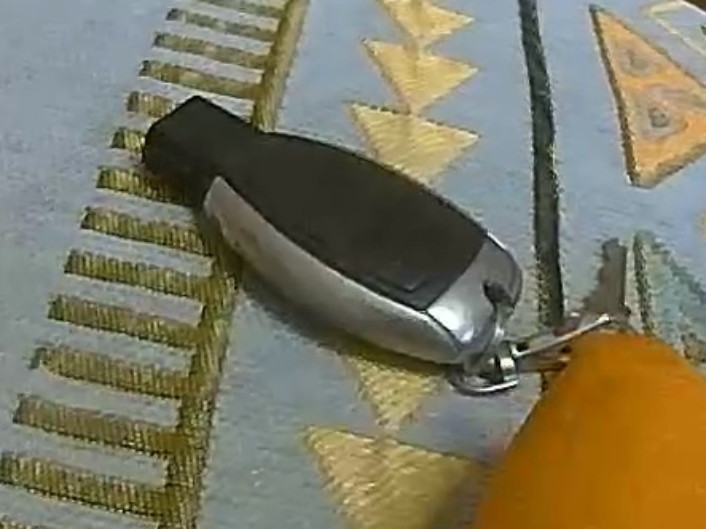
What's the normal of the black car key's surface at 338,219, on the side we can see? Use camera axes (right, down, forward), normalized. [0.14, -0.69, -0.71]
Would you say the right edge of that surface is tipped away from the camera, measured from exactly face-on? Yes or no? Yes.
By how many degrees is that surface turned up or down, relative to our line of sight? Up by 47 deg.
